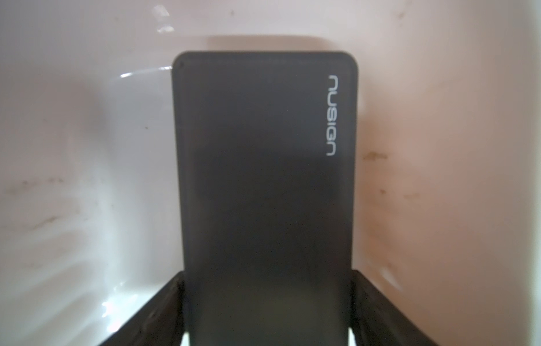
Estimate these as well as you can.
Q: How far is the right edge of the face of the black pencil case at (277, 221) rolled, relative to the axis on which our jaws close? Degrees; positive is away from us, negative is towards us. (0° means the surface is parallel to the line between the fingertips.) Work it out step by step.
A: Normal (right, down, forward): x=0.05, y=0.10, z=-0.99
Line between the fingertips: x=1.00, y=0.00, z=0.02
Result: 2
